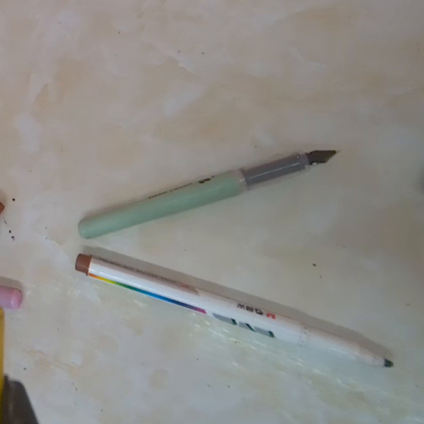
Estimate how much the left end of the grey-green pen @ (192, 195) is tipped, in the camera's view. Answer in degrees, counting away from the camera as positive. -5
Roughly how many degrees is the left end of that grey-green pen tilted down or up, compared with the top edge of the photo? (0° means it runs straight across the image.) down by 17°
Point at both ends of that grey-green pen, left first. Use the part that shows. (78, 230) and (335, 150)
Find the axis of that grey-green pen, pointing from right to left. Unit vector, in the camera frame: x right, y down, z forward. (-0.94, 0.32, -0.11)
